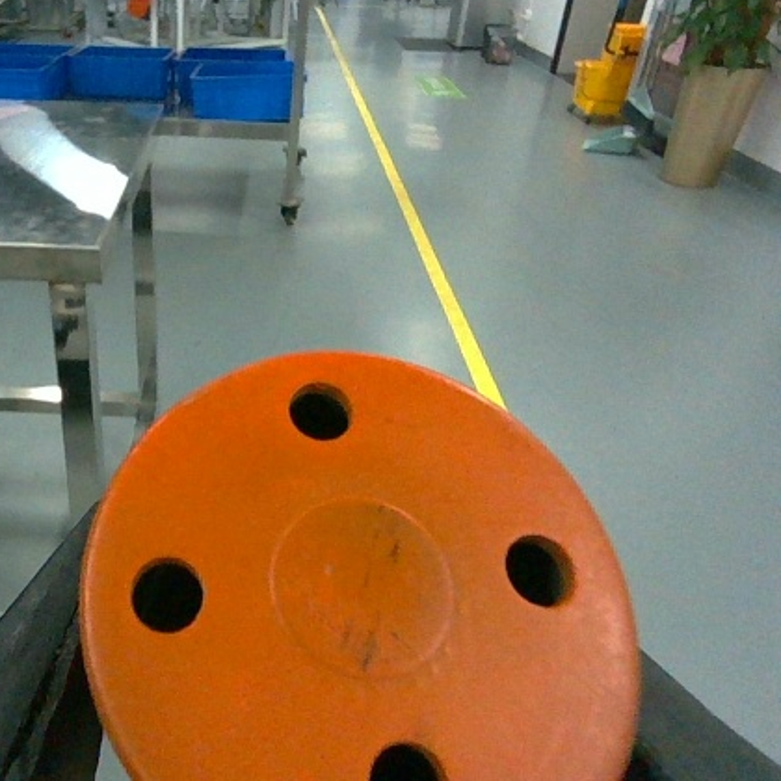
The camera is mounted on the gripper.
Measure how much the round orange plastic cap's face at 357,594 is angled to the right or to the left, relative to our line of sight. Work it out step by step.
Normal (right, down, forward): (0.21, -0.23, -0.95)
Result: Right by 10°
